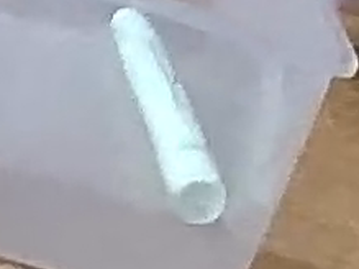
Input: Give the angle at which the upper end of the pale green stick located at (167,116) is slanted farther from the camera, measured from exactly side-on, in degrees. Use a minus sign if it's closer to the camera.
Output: -28
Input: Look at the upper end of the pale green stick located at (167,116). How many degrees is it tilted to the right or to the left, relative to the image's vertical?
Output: 21 degrees to the left.
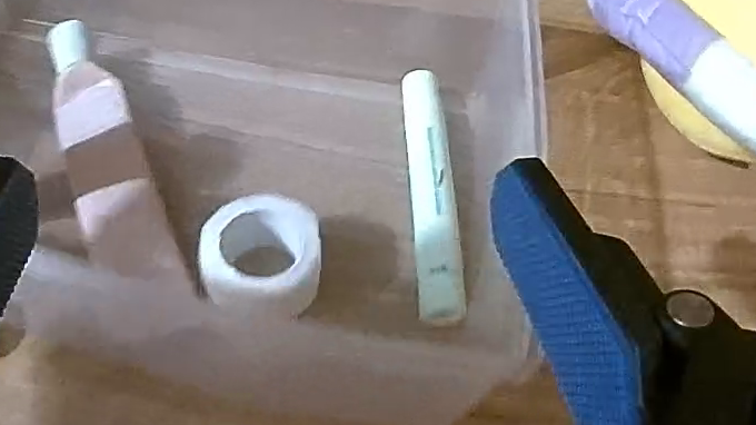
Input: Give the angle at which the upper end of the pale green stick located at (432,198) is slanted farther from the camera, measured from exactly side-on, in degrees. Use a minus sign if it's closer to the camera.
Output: 35
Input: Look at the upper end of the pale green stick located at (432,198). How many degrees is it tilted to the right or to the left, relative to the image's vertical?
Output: 6 degrees to the left.
